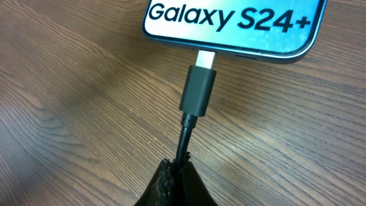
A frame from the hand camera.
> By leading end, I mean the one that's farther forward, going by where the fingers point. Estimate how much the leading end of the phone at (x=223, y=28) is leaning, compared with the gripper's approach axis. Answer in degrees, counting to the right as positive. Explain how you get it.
Ends: left (x=142, y=21); right (x=315, y=37)
Axis, right to left (right, down, forward): [-0.89, -0.24, 0.39]
Fingers: [0.00, -0.42, 0.91]
Result: -63
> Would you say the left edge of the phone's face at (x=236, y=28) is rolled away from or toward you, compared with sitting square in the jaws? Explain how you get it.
Normal (right, down, forward): [-0.37, -0.11, -0.92]
Line between the fingertips: [1.00, 0.01, 0.00]
Result: away
